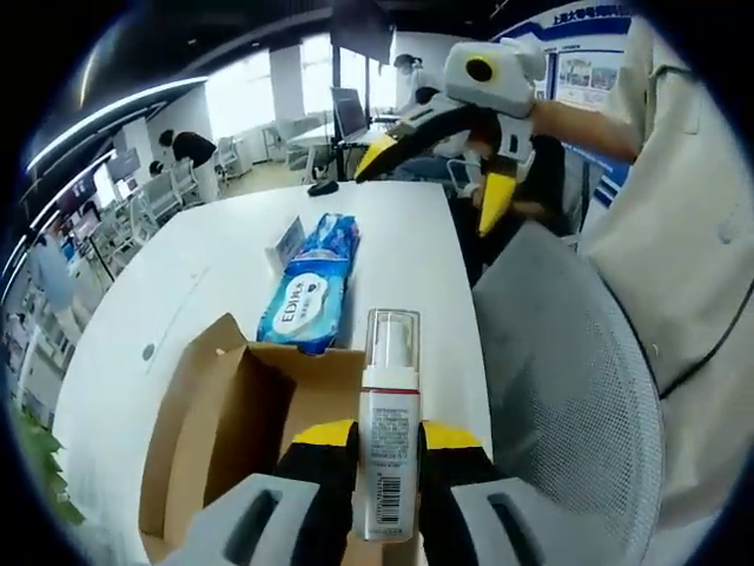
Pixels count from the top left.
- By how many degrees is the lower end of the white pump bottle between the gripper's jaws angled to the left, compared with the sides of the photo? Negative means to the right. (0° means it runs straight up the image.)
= 2
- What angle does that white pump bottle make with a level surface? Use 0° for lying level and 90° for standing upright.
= 16 degrees
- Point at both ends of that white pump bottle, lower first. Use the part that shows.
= <385, 541> and <394, 308>
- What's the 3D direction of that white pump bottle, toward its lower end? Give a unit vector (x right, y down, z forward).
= [-0.06, 0.86, -0.51]
